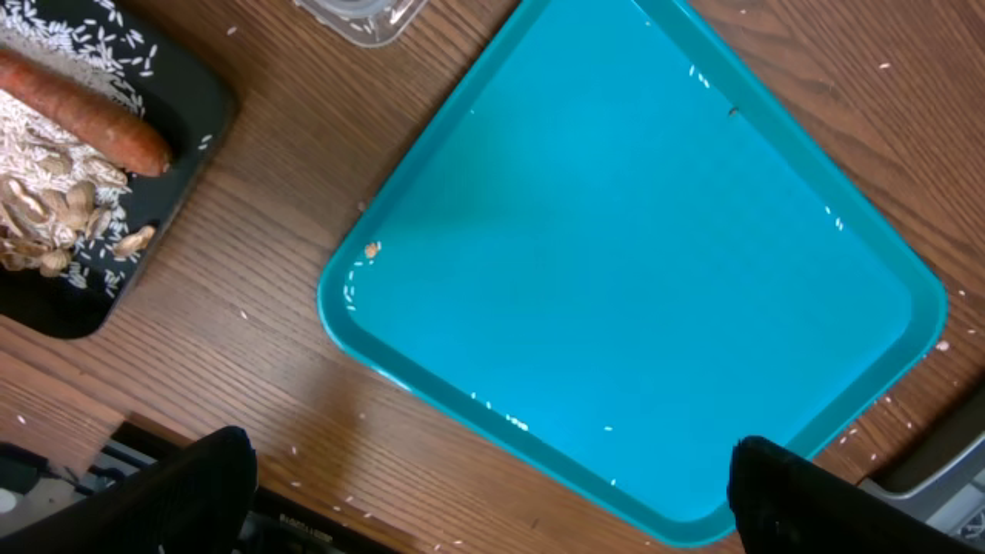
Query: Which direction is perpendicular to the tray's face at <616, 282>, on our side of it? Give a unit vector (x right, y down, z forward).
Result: x=0.12, y=0.33, z=-0.94
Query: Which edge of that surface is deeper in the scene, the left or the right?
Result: Right
